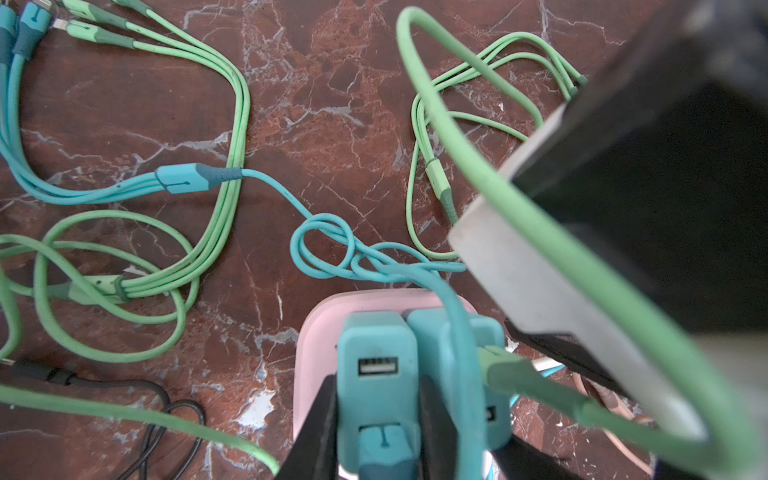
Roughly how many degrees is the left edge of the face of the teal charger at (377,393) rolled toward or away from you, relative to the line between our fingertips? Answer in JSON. {"direction": "toward", "degrees": 6}
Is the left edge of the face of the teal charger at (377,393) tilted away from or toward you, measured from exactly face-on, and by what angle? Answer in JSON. {"direction": "toward", "degrees": 6}
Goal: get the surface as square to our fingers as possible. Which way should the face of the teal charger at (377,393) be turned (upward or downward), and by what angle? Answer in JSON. {"turn": "down", "degrees": 38}
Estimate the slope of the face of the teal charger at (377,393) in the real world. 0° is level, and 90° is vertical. 3°
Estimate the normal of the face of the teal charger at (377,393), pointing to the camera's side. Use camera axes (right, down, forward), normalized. (0.12, -0.19, -0.98)
